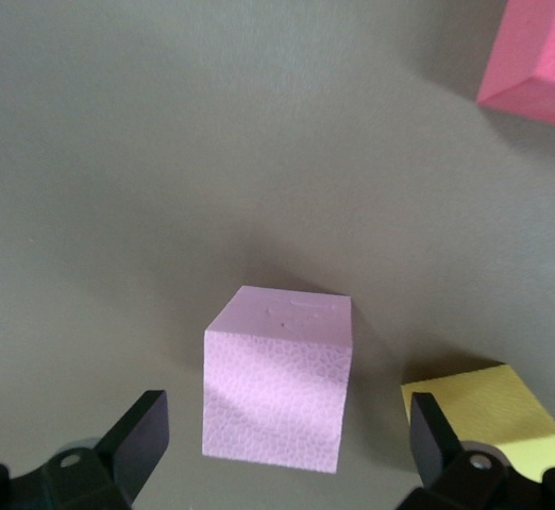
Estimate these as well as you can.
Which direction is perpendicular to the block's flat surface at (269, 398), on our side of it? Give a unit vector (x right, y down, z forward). [-0.13, 0.20, -0.97]
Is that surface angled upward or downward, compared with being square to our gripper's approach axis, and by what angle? 7 degrees down.
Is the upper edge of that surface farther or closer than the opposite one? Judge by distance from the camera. Closer.
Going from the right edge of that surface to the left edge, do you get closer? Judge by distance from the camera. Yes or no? No.
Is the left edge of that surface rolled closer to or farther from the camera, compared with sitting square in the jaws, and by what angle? 3 degrees farther.
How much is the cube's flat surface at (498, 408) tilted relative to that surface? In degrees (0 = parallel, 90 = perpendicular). 86 degrees.
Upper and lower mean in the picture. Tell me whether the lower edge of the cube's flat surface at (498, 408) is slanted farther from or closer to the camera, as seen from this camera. Closer.
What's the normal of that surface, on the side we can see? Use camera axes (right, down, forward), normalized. [-0.25, -0.94, -0.22]
